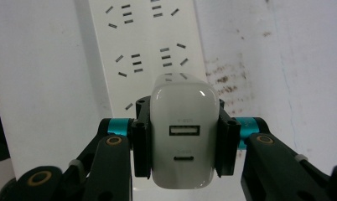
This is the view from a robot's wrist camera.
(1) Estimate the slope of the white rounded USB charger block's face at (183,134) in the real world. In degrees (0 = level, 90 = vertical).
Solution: 8°.
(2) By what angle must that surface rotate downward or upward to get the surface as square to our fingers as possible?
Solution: Turn it downward by 6°.
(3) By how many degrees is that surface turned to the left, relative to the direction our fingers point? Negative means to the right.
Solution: 0
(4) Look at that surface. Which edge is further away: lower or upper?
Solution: The lower edge.
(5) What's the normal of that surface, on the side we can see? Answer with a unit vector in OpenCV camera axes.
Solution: [0.06, 0.21, -0.98]
